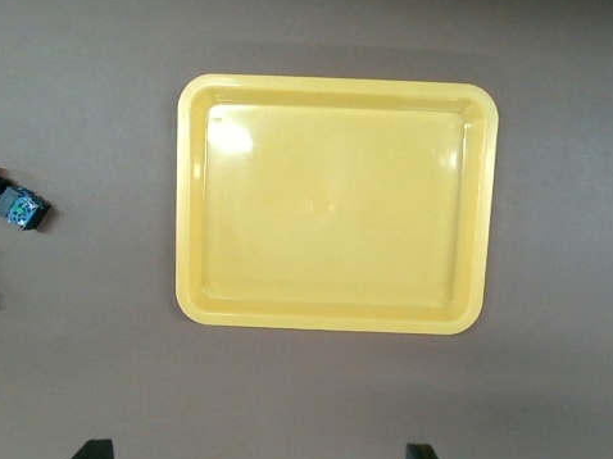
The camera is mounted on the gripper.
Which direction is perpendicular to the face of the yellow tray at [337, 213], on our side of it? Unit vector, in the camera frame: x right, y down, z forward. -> [0.01, 0.04, -1.00]
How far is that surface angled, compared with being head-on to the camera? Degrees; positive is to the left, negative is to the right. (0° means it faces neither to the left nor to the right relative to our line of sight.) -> -4
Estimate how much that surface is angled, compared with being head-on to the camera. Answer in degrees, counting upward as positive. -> 0
